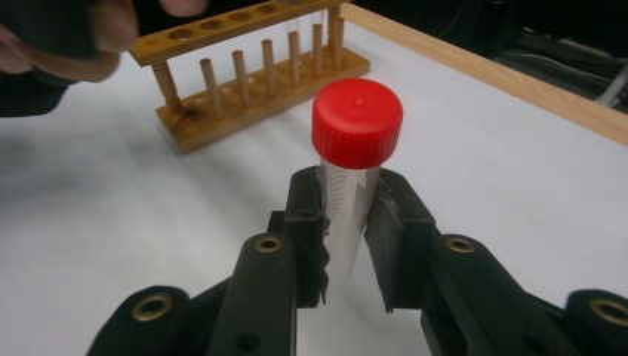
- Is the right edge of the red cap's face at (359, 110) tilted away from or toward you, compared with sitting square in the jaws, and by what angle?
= 1° away
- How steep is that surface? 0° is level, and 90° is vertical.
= 9°
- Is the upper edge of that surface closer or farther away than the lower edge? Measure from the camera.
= farther away
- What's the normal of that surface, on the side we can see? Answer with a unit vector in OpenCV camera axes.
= x=0.03, y=-0.56, z=-0.83
